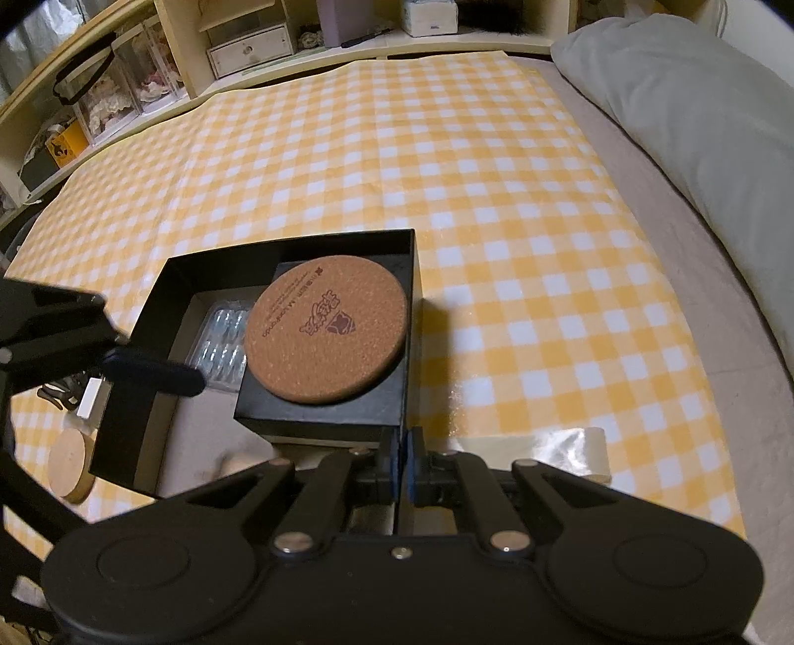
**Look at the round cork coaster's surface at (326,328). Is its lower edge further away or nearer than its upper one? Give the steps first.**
Normal (right, down, forward): [-0.14, -0.55, -0.82]
Result: Nearer

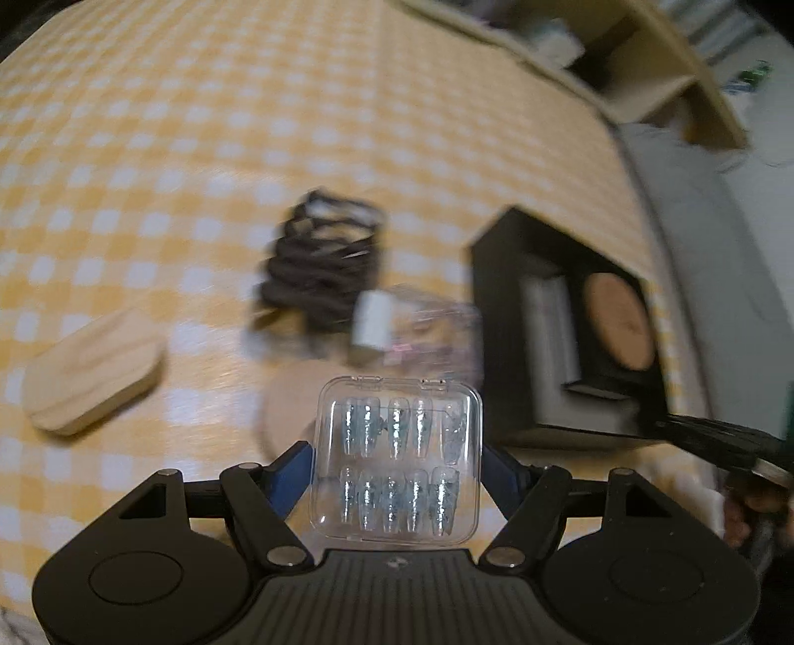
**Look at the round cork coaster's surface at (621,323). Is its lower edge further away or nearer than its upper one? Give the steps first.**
Normal (right, down, forward): [0.38, -0.39, -0.84]
Result: Nearer

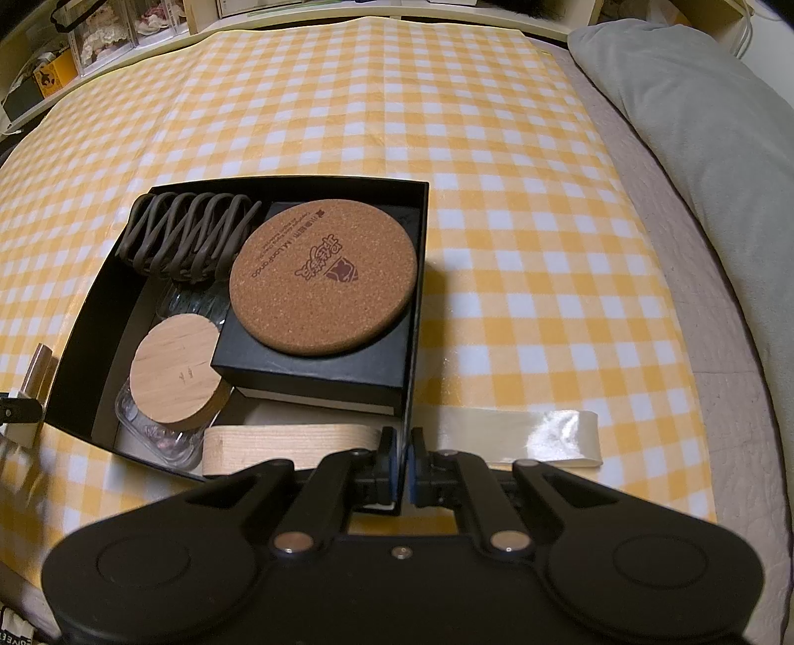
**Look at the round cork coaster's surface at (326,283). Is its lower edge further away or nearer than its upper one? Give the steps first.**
Normal (right, down, forward): [0.01, -0.48, -0.88]
Result: Nearer

